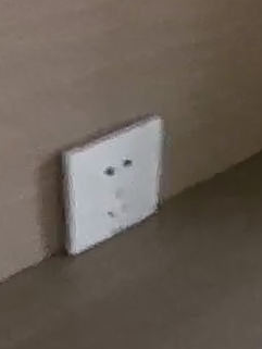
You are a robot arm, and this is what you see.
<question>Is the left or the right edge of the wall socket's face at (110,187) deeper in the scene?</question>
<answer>Right</answer>
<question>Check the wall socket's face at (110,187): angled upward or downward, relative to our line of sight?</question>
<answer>Down</answer>
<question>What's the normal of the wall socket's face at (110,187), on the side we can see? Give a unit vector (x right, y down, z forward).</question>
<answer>(0.67, 0.39, -0.64)</answer>
